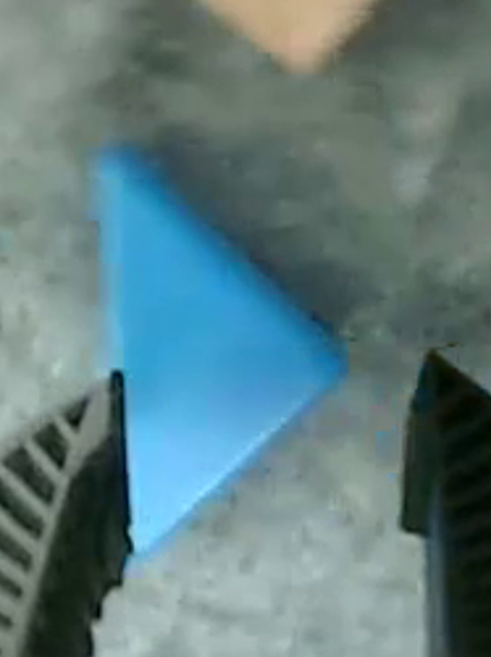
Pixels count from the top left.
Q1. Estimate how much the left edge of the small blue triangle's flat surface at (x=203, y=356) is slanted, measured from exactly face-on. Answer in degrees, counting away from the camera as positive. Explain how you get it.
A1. Normal (right, down, forward): x=-0.13, y=0.26, z=-0.96
Result: 10

